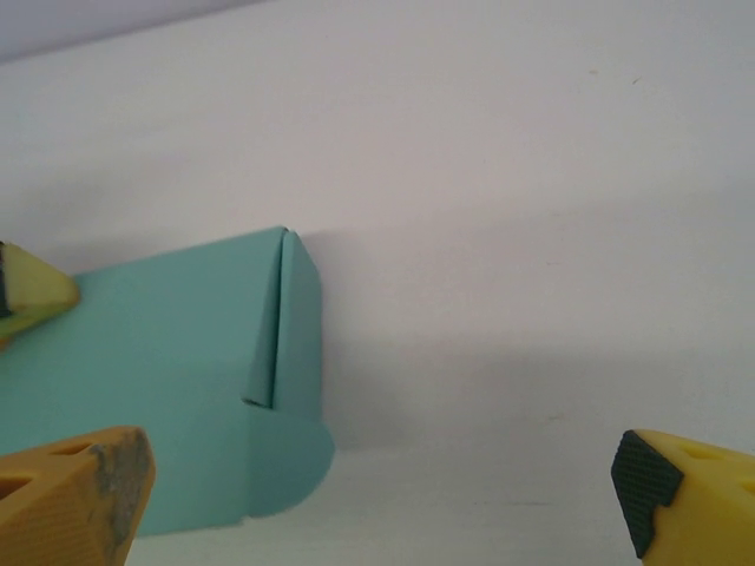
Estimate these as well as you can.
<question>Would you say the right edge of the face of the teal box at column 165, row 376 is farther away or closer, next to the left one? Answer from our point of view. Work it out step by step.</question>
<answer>Normal (right, down, forward): [-0.27, -0.52, -0.81]
Result: Closer.</answer>
